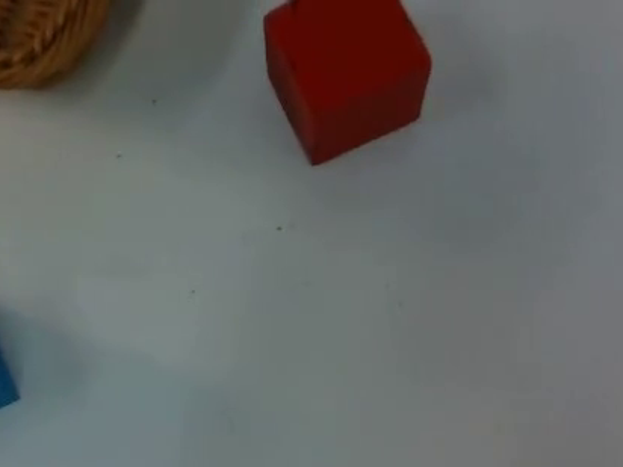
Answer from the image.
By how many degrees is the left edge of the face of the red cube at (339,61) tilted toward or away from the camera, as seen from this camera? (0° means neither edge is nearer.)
Toward by 2 degrees

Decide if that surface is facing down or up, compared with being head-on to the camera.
Up

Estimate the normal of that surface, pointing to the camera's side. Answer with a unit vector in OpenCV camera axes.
(0.01, -0.32, -0.95)

